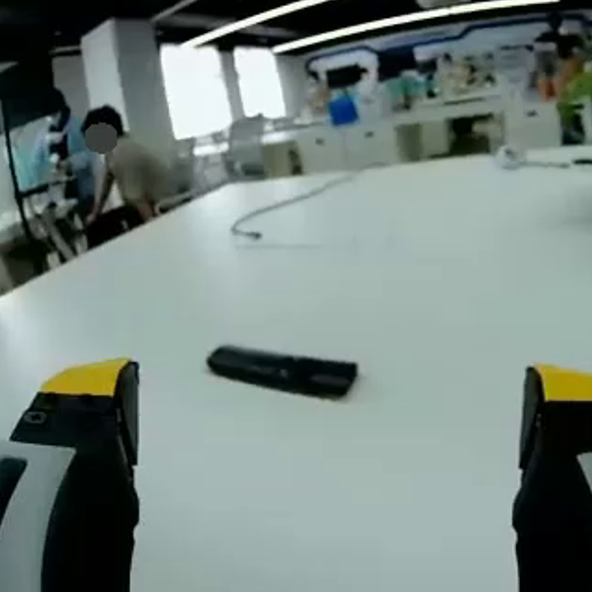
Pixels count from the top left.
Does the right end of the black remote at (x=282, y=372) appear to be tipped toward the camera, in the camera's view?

Yes.

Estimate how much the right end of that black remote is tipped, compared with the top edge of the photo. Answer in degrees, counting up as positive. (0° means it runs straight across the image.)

-10

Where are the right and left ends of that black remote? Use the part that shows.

(x=356, y=382) and (x=208, y=356)

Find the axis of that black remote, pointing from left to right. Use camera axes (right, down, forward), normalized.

(0.86, 0.05, -0.51)

